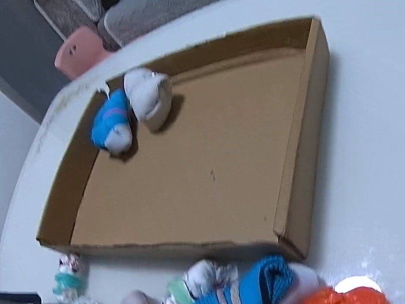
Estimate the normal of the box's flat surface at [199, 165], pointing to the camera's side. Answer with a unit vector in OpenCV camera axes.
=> (-0.55, -0.54, -0.64)
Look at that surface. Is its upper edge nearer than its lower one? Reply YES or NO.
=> NO
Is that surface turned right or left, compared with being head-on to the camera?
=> left
